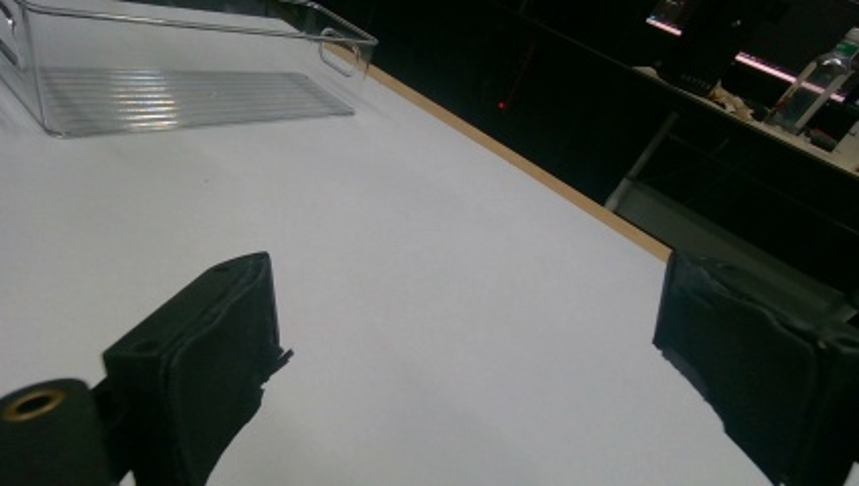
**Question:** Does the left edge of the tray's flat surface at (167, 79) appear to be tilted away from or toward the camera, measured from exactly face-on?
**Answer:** toward

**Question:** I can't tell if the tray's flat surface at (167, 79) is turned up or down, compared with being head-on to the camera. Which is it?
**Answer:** up

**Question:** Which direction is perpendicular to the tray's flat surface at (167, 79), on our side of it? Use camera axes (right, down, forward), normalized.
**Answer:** (0.35, -0.76, -0.55)

